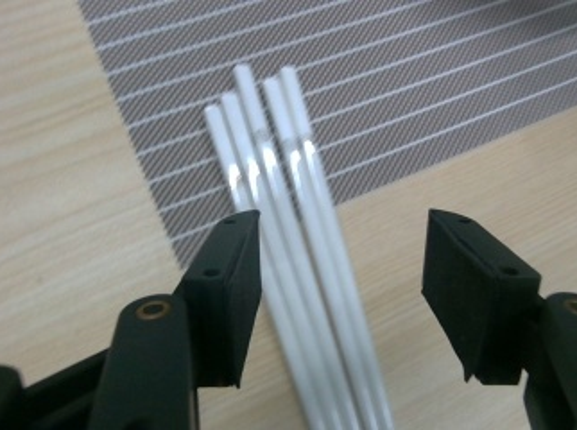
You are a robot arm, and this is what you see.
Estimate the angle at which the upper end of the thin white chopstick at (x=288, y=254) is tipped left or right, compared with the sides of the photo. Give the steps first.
Ends: upper (x=227, y=93); lower (x=354, y=426)
Result: 21° left

